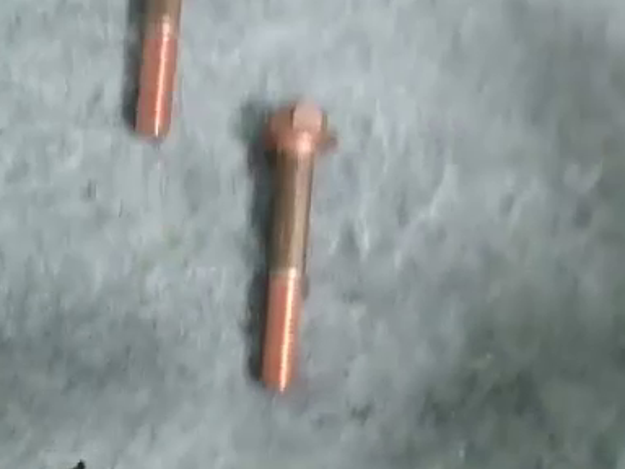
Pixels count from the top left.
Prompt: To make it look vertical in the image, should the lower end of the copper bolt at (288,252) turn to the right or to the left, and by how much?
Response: turn it 6 degrees right

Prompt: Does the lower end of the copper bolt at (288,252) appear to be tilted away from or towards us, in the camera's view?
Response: towards

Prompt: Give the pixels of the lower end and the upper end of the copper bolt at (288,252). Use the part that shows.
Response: (274,391) and (302,103)

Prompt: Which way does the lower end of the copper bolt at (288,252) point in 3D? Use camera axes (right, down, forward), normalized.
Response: x=-0.07, y=0.97, z=-0.24

